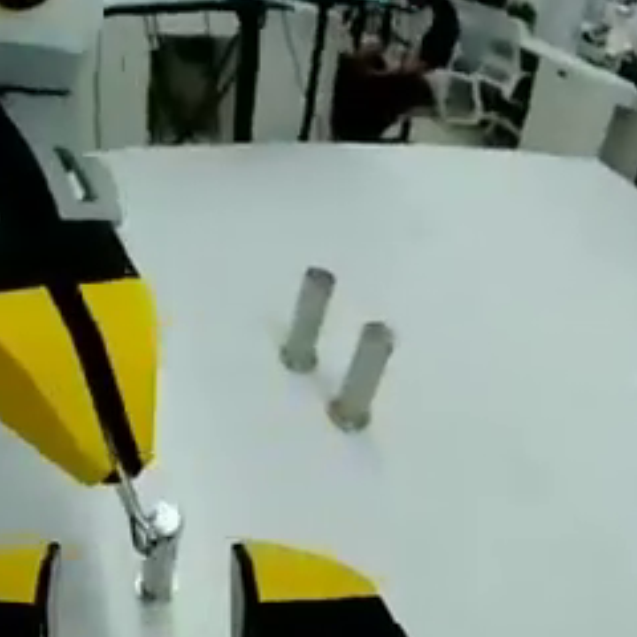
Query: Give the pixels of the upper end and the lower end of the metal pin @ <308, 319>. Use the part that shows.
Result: <322, 268> and <292, 369>
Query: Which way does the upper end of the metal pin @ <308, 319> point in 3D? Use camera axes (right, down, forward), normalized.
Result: x=0.25, y=-0.81, z=-0.53
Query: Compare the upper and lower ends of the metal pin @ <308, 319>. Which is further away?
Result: the lower end
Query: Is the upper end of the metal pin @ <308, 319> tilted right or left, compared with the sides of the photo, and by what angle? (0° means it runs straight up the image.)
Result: 16° right
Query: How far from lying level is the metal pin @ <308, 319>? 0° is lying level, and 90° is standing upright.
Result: 86°
